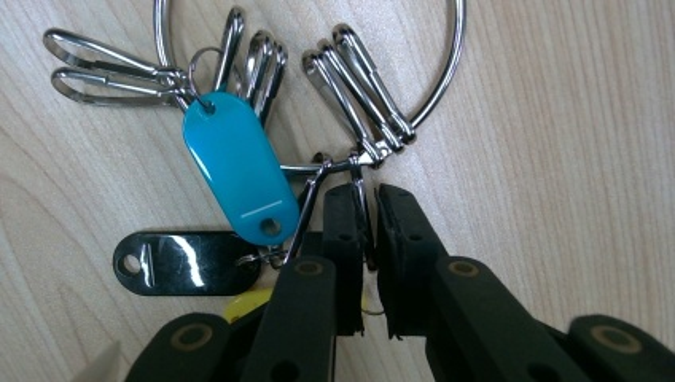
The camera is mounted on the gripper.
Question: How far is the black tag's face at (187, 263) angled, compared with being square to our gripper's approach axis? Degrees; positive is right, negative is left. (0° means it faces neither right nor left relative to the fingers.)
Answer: 2

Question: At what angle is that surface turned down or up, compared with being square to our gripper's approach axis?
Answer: 8 degrees up.

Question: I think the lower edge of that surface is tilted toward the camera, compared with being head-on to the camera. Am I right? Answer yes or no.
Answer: No.

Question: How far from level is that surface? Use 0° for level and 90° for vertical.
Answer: 2 degrees.

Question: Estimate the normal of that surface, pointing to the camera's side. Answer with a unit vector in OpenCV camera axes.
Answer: [0.05, 0.17, -0.98]

